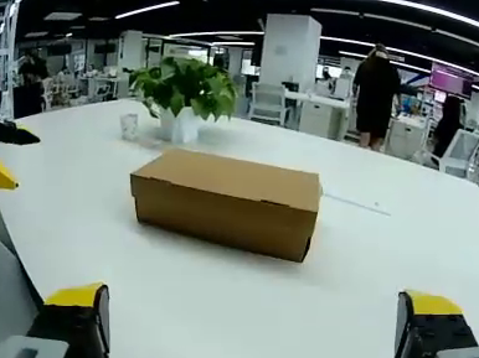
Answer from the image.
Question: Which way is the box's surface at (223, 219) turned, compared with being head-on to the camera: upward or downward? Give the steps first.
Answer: Normal (right, down, forward): [-0.28, 0.39, -0.88]
Result: Downward

